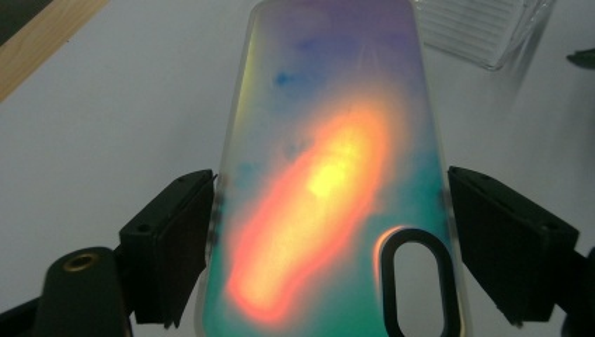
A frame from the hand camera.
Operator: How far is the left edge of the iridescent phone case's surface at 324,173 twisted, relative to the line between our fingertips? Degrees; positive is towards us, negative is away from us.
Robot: -5
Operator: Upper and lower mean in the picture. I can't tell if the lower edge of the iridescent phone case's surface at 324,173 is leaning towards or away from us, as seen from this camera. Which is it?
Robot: towards us
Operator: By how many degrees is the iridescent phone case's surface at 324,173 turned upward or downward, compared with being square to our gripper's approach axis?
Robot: 44 deg upward
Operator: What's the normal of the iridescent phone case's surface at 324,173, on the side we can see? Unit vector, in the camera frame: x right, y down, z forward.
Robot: (-0.08, -0.44, -0.89)
